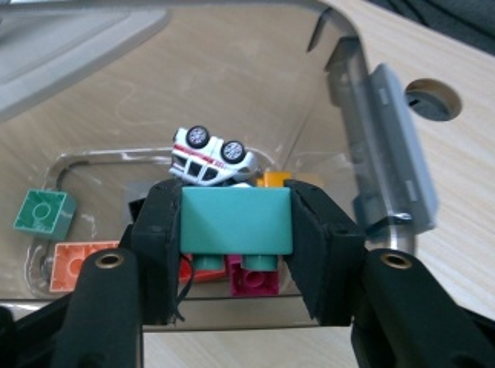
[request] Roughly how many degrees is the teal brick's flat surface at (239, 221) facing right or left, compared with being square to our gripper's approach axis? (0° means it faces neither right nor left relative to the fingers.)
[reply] left by 1 degree
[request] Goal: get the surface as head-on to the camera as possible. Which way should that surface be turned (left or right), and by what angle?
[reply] turn it left by 5 degrees
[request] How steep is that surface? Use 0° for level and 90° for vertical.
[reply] 11 degrees
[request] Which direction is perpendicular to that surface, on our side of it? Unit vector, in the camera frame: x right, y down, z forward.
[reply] x=0.11, y=-0.24, z=-0.96
